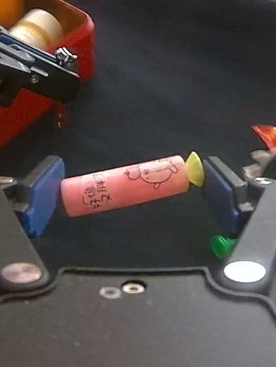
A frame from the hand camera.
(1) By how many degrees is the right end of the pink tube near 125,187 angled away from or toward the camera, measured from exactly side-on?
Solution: 7 degrees away from the camera
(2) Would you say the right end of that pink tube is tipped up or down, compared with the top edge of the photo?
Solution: up
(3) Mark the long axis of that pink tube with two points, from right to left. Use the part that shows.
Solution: 187,172 and 62,200
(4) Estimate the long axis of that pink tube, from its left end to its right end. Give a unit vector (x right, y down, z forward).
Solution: x=0.96, y=-0.22, z=0.15
